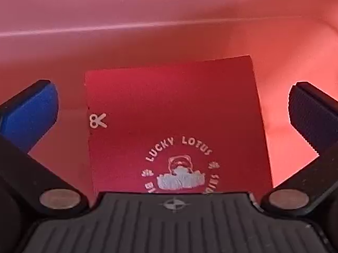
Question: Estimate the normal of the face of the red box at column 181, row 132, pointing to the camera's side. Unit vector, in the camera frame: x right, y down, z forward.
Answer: [0.04, -0.12, -0.99]

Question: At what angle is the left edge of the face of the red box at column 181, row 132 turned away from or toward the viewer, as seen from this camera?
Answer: 4 degrees toward

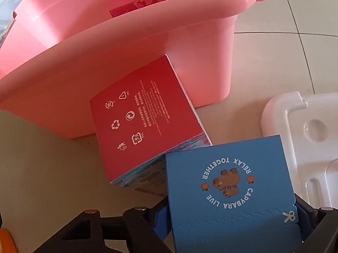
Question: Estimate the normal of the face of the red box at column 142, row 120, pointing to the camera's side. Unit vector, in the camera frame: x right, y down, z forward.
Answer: [-0.33, -0.37, -0.87]

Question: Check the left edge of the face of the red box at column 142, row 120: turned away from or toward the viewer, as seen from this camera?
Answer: Away

